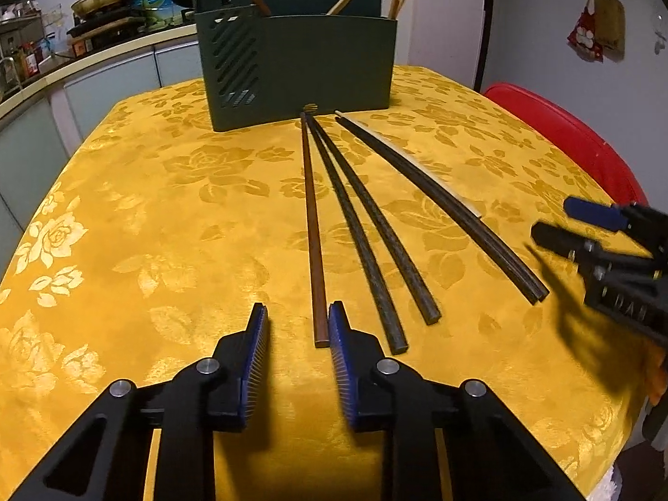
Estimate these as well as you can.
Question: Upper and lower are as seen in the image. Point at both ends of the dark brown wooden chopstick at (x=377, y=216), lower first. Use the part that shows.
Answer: (x=436, y=322) and (x=310, y=116)

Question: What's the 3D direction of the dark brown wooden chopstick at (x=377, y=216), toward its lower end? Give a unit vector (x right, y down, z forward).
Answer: (0.28, 0.71, -0.65)

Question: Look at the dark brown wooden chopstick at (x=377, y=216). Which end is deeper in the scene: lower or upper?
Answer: upper

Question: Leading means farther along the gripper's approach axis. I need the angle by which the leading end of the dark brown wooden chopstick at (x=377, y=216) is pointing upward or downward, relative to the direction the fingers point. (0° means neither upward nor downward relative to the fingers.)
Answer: up by 29 deg

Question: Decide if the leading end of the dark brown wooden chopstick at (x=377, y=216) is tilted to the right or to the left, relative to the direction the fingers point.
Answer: left

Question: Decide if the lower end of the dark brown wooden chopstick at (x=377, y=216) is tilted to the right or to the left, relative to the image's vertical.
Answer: right

